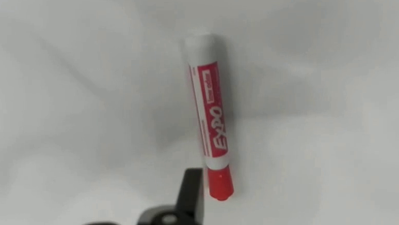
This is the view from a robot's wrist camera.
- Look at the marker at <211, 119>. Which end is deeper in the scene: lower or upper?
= Lower
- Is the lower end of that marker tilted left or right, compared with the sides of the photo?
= Right
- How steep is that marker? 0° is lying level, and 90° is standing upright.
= 2°
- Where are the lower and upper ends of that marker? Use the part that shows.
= <224, 200> and <197, 35>
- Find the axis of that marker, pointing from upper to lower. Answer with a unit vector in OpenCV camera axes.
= (0.16, 0.93, 0.32)
